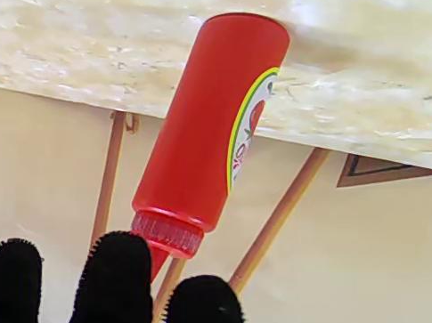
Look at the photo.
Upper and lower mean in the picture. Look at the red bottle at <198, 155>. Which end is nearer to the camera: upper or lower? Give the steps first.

Ends: upper <247, 13>; lower <154, 277>
Axis, lower to upper (right, down, forward): (0.26, -0.93, 0.26)
Result: lower

